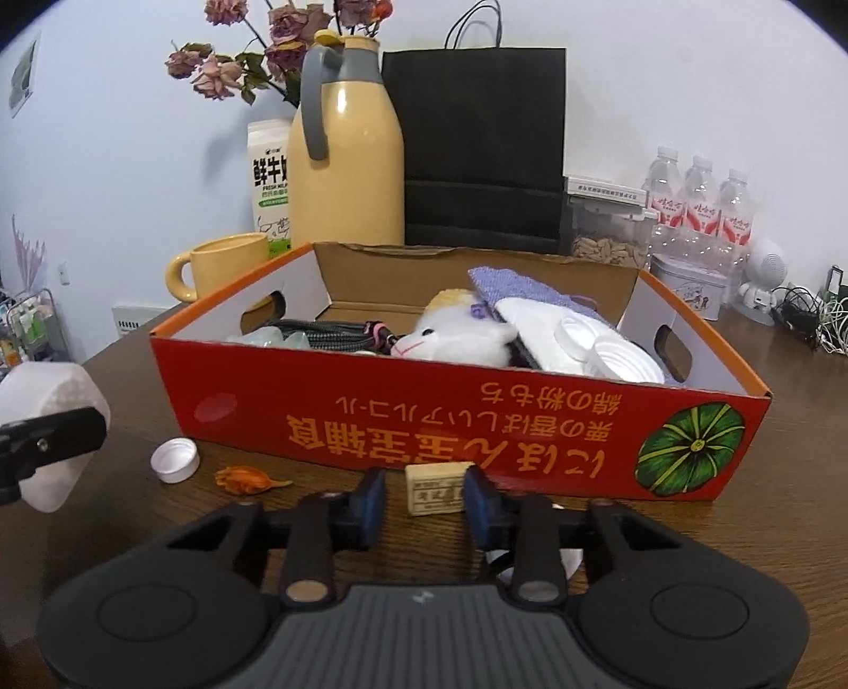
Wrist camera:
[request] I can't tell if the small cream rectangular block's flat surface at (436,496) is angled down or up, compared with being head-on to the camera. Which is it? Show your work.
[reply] Normal (right, down, forward): (0.06, 0.34, -0.94)
Result: Down.
